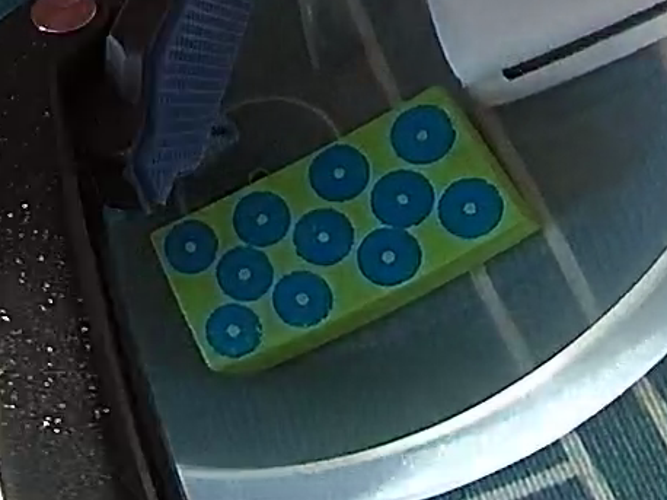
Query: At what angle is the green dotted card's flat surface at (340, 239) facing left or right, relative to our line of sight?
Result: Left by 20°
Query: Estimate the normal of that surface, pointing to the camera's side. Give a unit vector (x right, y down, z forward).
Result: x=-0.35, y=-0.11, z=-0.93
